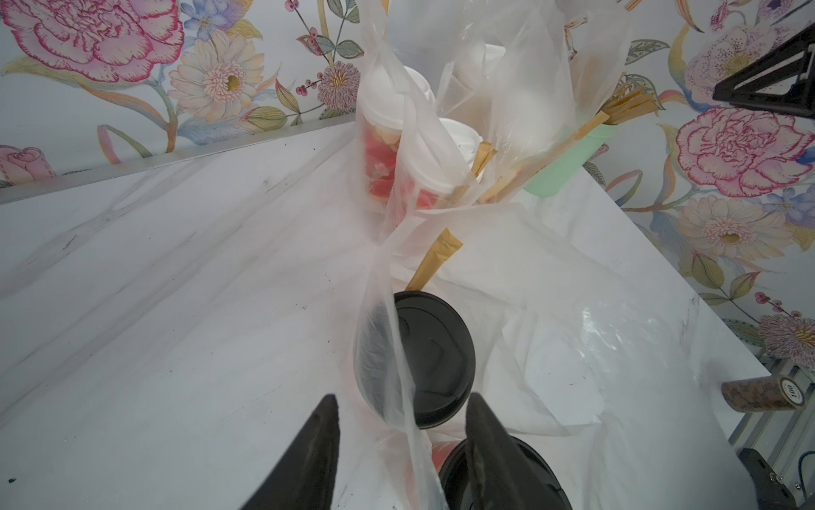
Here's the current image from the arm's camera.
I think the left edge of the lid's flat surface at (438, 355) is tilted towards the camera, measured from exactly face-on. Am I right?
yes

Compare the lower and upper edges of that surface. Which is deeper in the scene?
upper

